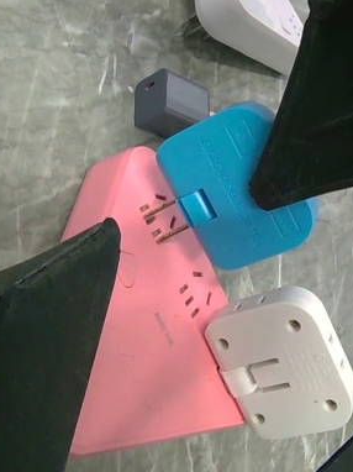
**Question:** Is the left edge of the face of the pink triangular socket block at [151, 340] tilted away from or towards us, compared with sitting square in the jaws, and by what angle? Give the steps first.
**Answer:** Normal (right, down, forward): x=0.75, y=-0.26, z=-0.61
Line between the fingertips: x=0.98, y=0.02, z=-0.18
Result: towards by 57 degrees

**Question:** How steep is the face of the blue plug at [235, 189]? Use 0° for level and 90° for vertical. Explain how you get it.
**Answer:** Normal (right, down, forward): x=-0.40, y=0.35, z=-0.85
Up: x=0.66, y=-0.18, z=-0.73
Result: 73 degrees

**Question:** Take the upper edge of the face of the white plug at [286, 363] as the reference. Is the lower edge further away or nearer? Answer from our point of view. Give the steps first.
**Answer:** Normal (right, down, forward): x=-0.47, y=0.32, z=-0.82
Result: further away

